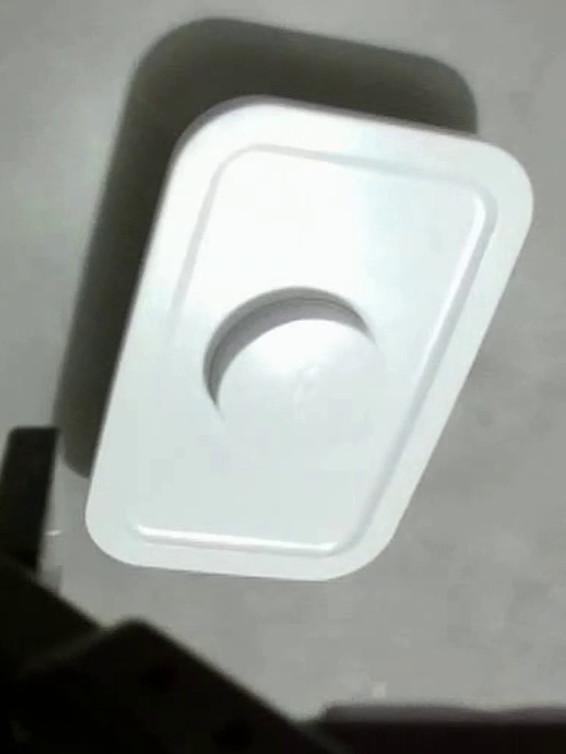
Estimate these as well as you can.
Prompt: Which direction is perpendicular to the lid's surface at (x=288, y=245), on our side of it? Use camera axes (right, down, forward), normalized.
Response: [0.20, 0.57, -0.80]

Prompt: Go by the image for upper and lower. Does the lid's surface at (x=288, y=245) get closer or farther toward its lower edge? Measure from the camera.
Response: Farther.

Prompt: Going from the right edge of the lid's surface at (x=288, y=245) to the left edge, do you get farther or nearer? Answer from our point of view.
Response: Nearer.

